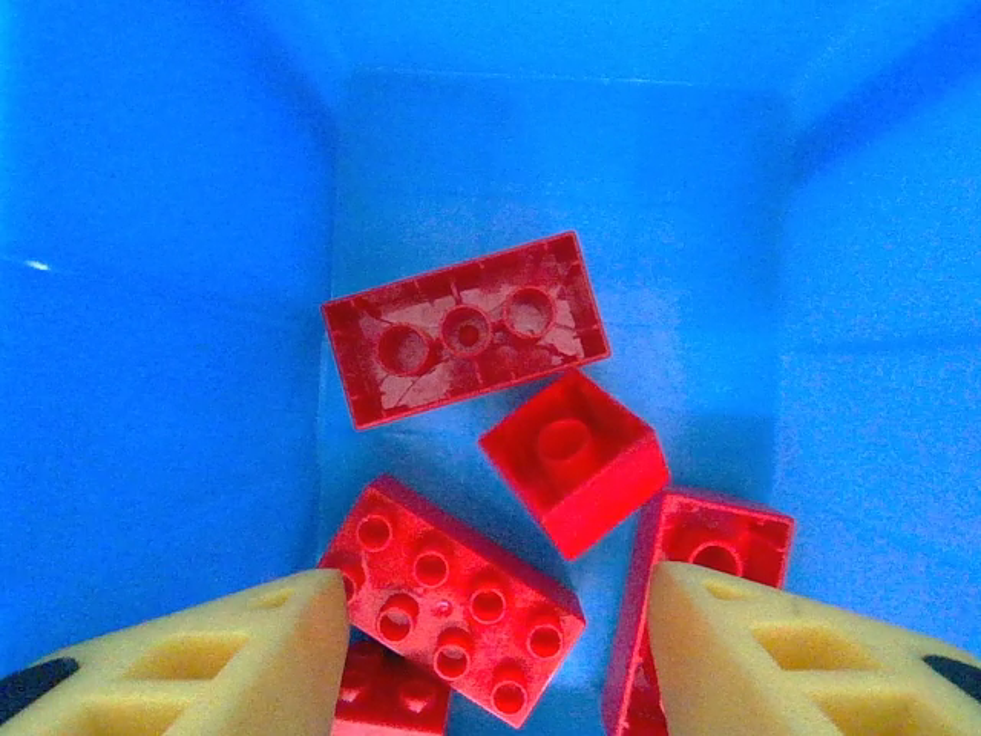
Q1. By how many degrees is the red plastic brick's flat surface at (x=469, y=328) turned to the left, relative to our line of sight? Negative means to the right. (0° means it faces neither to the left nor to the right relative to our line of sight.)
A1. 4

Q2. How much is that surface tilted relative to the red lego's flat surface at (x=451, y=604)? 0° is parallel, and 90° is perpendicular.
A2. 3 degrees

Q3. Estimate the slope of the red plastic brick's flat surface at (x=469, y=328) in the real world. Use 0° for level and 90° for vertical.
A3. 1 degree

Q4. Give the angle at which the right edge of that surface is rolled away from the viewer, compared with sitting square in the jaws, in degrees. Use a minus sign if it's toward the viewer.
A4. -1

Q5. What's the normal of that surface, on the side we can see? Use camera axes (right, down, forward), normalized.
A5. (-0.03, 0.00, -1.00)

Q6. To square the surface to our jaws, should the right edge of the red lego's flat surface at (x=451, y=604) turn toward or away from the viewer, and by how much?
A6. Turn it toward the viewer by 1 degree

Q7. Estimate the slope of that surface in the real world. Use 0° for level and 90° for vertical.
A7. 2 degrees

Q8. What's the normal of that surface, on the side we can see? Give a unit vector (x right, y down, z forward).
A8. (0.00, -0.03, -1.00)

